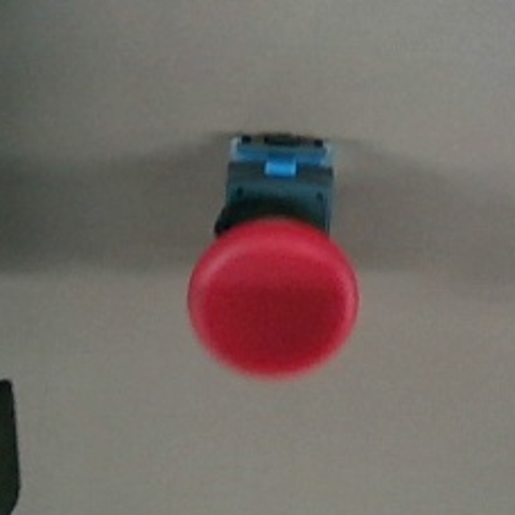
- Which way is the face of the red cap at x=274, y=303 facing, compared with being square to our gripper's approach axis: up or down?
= down
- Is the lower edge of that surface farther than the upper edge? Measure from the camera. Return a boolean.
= true
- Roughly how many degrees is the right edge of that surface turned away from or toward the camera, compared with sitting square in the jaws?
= 3 degrees away from the camera
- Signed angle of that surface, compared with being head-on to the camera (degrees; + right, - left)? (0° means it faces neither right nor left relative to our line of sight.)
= -1
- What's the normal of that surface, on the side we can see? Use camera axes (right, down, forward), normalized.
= [-0.03, 0.43, -0.90]
